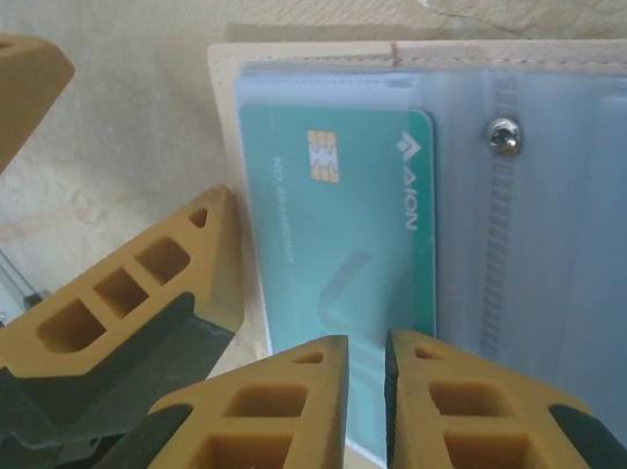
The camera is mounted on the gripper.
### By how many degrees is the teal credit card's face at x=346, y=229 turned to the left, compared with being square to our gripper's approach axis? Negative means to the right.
37

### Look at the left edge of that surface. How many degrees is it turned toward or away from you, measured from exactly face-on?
43 deg away.

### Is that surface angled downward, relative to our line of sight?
Yes.

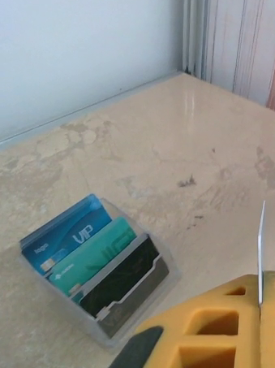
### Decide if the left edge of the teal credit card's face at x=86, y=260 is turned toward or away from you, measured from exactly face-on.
Toward.

